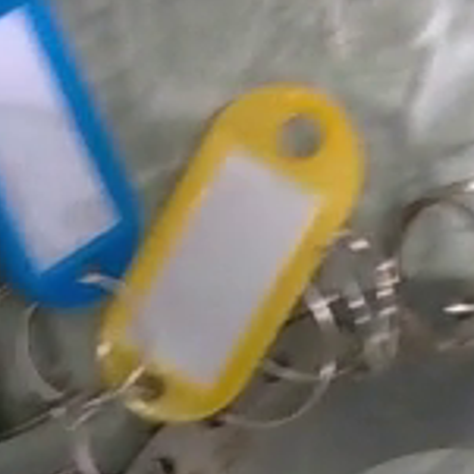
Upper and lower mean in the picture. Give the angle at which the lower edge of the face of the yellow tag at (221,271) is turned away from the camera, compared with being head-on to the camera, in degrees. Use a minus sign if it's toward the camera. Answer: -1
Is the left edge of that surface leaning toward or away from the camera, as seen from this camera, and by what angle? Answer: 2 degrees toward
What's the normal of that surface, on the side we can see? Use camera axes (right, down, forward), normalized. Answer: x=0.04, y=-0.05, z=-1.00
